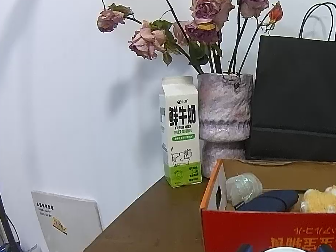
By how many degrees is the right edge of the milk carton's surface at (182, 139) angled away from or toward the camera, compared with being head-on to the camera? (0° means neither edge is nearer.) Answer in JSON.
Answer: {"direction": "away", "degrees": 15}
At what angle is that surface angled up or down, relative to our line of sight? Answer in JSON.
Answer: {"direction": "down", "degrees": 11}
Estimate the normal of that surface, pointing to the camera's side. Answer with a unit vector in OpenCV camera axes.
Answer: [0.20, 0.13, -0.97]
